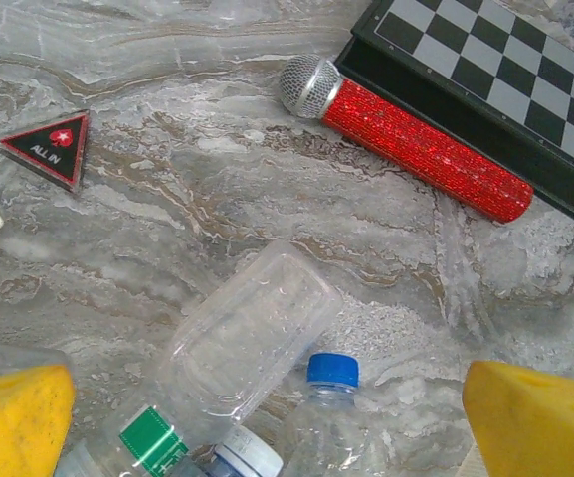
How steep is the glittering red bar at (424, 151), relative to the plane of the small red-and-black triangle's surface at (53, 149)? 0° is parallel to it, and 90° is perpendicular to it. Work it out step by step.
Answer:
Ends: left (333, 100); right (525, 210)
Axis, right to left (right, down, forward): x=-0.88, y=-0.47, z=-0.13
Other normal: x=0.31, y=-0.38, z=-0.87
Result: 1°
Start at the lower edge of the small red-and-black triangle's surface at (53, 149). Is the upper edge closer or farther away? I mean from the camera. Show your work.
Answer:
Normal (right, down, forward): x=0.31, y=-0.38, z=-0.87
Result: Farther away
